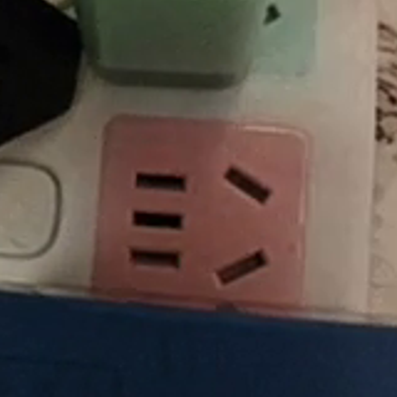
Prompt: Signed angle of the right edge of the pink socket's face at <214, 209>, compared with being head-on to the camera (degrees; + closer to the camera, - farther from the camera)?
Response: -3

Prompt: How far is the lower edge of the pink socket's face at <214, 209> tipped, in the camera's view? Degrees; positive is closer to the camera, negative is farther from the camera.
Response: 7

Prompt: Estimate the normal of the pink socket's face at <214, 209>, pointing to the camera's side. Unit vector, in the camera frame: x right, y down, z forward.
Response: (0.04, -0.13, -0.99)

